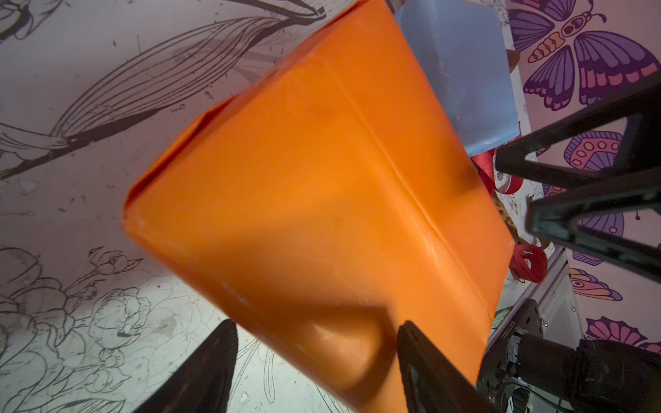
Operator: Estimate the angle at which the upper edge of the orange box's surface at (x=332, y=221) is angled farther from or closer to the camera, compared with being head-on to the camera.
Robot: farther from the camera by 1 deg
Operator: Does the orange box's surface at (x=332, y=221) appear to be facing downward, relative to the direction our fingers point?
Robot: no
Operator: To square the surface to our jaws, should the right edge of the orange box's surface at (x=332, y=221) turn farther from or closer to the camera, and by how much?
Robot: turn it closer to the camera by 28 deg
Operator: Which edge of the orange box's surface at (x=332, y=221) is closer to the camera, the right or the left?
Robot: the left edge
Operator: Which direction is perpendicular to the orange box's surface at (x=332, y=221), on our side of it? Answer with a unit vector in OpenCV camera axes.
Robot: x=0.51, y=-0.06, z=-0.86
